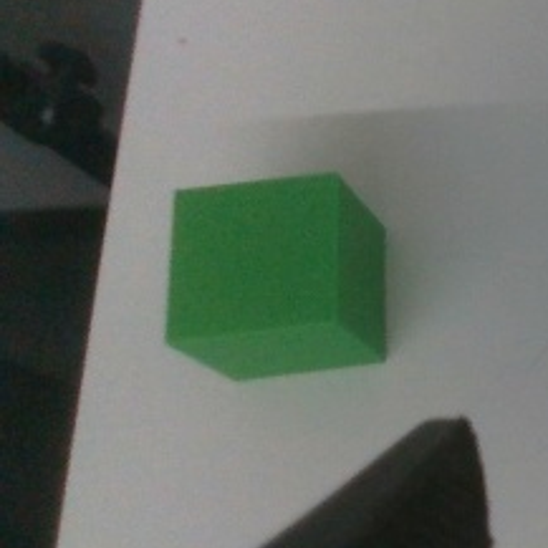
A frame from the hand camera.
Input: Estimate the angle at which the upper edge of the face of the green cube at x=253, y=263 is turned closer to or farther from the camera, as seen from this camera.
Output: 18° farther from the camera
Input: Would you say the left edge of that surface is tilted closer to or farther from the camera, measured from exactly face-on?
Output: farther from the camera
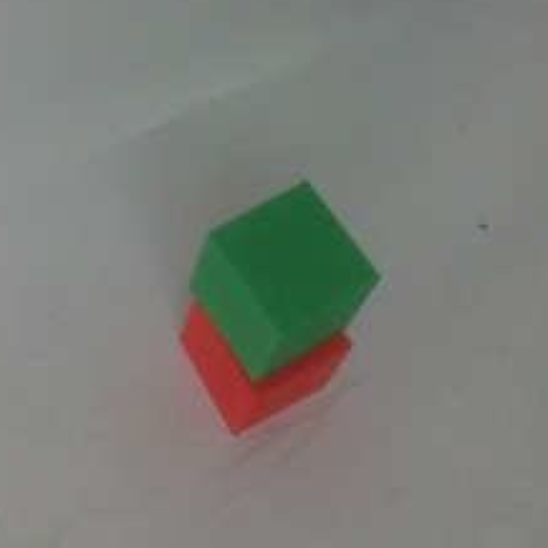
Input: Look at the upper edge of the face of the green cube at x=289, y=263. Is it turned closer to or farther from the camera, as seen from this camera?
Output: farther from the camera
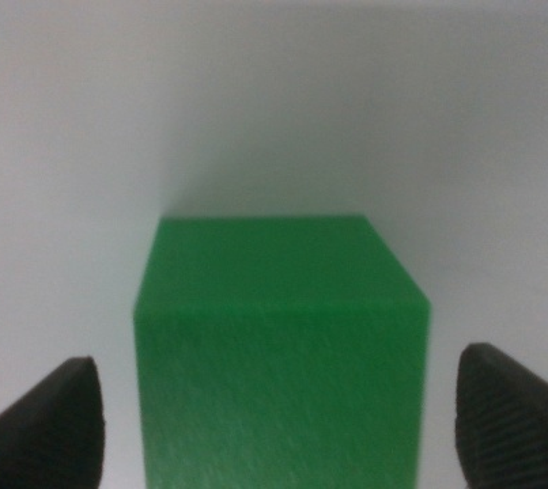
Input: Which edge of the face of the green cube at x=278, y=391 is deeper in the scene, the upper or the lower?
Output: the lower edge
